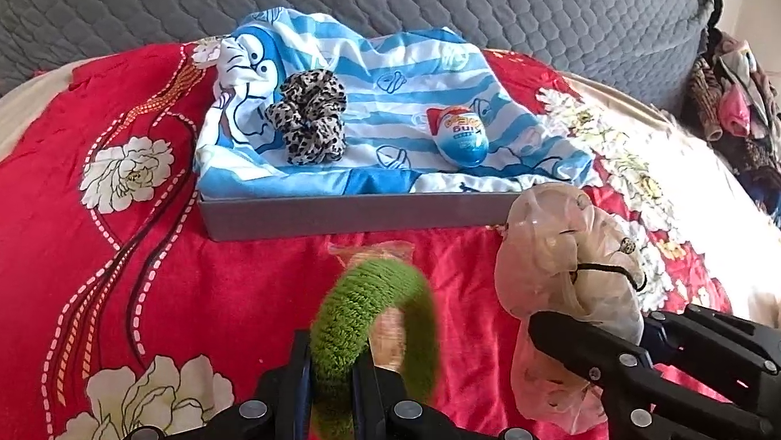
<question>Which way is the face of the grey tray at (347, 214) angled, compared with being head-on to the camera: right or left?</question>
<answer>Right.</answer>
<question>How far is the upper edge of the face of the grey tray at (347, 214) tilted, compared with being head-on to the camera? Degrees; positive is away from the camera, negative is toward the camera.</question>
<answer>-45</answer>
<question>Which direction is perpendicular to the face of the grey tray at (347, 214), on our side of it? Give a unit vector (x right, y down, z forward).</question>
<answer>[0.24, 0.71, -0.66]</answer>
